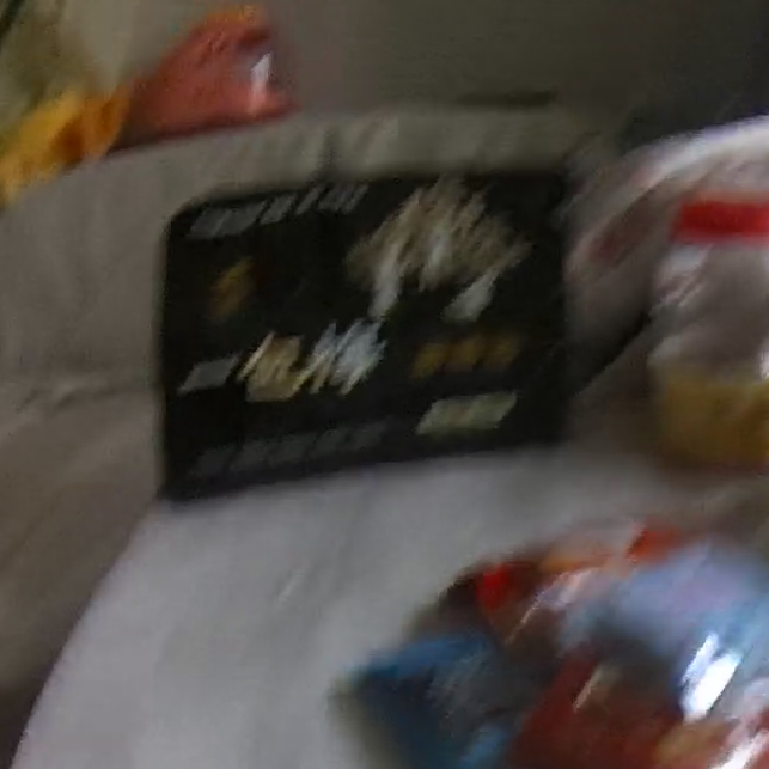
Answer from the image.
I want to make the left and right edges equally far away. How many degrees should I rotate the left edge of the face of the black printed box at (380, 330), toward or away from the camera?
turn it toward the camera by 1 degree

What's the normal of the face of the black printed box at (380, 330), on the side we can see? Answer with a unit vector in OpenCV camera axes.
(-0.02, -0.07, -1.00)

